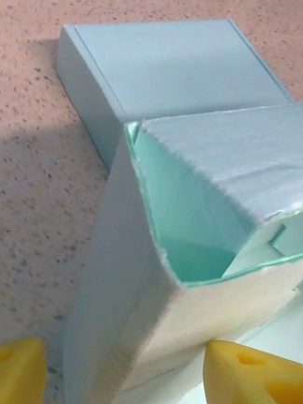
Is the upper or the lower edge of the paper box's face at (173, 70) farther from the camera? the upper edge
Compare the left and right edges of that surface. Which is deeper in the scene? the right edge
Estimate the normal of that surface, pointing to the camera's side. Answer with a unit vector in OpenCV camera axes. (0.37, -0.49, -0.79)
